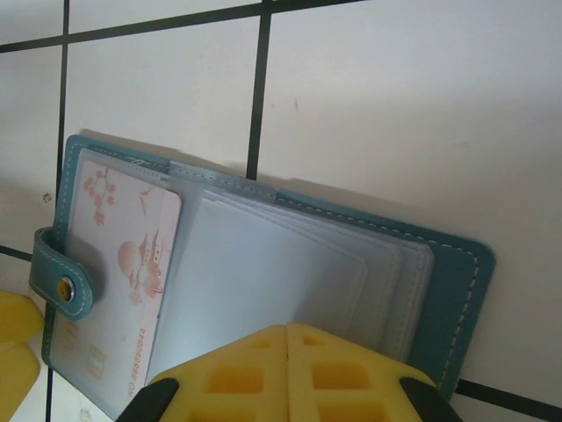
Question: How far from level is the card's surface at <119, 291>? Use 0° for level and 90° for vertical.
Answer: 2 deg

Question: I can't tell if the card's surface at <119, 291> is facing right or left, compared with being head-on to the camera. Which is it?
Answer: left

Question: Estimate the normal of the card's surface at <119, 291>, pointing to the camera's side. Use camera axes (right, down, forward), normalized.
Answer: [-0.46, 0.01, -0.89]

